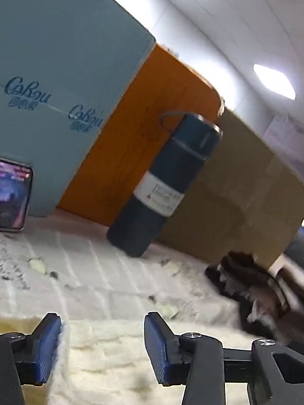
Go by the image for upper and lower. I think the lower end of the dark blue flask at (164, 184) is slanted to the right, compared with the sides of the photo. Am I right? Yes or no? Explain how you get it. Ends: lower (119, 249); upper (207, 119)
Result: no
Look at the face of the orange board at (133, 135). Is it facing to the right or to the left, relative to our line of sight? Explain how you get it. Normal (right, down, forward): (0.38, 0.47, -0.80)
Result: right
